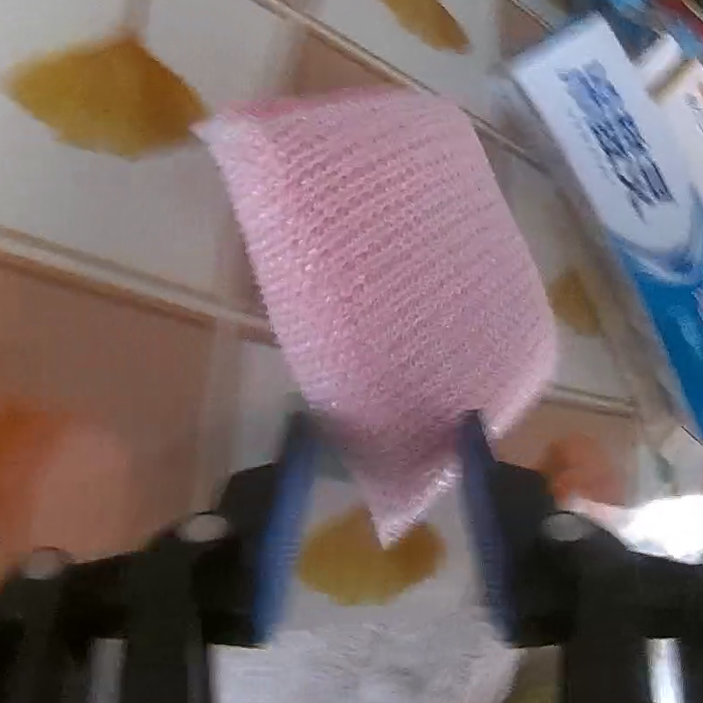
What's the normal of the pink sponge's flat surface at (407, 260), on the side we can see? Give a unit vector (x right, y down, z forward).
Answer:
x=0.53, y=-0.12, z=-0.84
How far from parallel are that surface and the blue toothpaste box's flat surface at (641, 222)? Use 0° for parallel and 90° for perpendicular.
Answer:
45°
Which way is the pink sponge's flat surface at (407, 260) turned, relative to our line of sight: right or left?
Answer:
right
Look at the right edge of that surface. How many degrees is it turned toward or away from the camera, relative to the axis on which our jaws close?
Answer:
35° away from the camera
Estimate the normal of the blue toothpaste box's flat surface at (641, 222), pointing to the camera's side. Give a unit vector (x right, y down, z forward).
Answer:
x=-0.05, y=0.35, z=-0.93
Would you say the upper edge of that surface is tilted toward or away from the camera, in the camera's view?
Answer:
toward the camera
